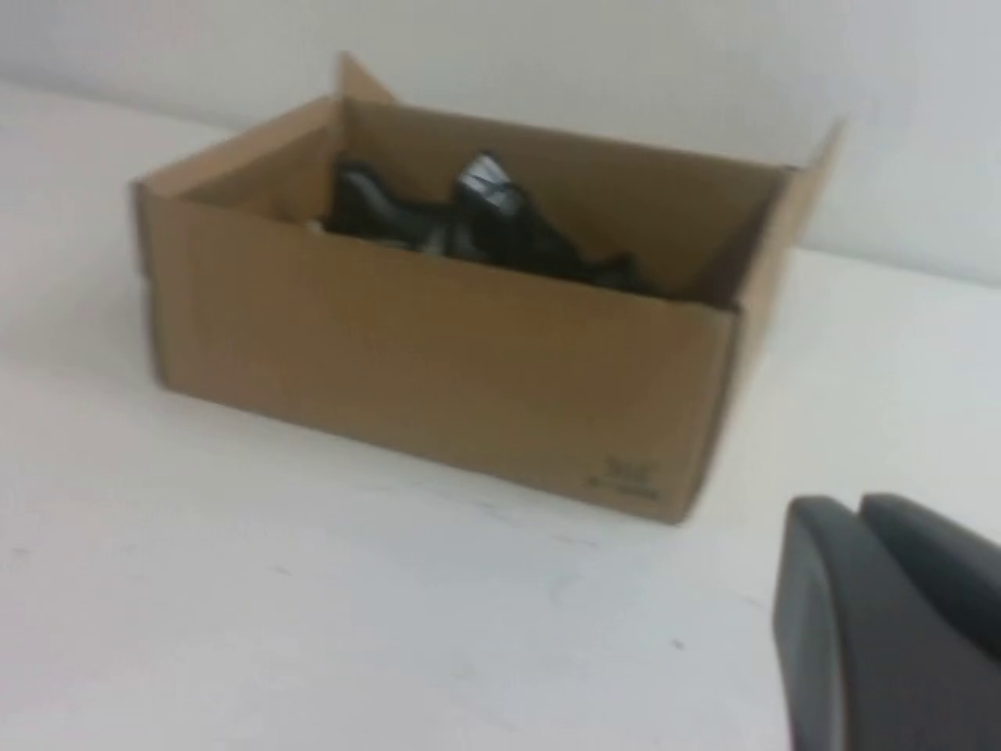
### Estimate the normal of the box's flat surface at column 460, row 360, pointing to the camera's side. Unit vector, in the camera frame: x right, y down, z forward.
[-0.39, 0.50, -0.77]

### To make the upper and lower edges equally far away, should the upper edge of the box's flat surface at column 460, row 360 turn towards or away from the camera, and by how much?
turn it away from the camera by 33 deg

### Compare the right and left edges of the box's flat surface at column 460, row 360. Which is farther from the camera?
the left edge

